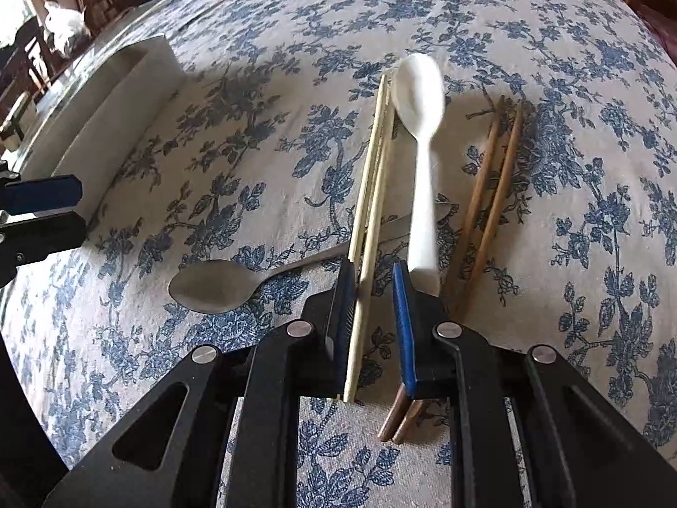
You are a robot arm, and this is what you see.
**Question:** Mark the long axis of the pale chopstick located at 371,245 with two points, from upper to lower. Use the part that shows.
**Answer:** 392,86 and 350,402

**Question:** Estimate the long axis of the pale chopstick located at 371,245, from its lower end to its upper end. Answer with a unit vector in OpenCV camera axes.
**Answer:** (0.17, -0.93, 0.34)

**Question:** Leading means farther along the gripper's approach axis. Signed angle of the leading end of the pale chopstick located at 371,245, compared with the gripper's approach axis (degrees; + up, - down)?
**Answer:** 43

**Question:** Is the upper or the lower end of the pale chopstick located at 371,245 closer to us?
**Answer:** Lower.

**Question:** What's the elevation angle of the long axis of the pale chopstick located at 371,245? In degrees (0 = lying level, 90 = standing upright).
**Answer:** 0°.

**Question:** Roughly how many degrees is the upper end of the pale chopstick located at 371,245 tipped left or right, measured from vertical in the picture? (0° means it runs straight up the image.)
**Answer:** Right by 8°.

